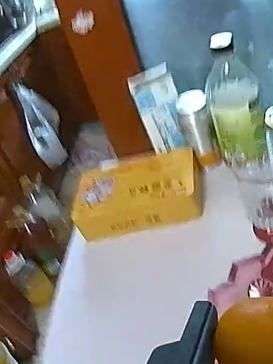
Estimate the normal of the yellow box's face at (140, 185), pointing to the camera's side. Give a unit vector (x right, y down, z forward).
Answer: (-0.35, -0.71, -0.62)
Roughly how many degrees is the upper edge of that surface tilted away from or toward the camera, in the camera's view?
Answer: away from the camera by 48°
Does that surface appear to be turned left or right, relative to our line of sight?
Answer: left
